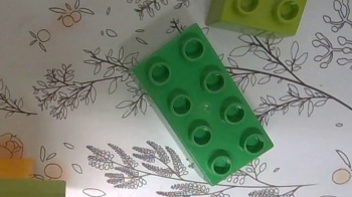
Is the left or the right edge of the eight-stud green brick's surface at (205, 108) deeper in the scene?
The right edge
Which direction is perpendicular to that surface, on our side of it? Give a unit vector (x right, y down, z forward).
(0.25, 0.05, -0.97)
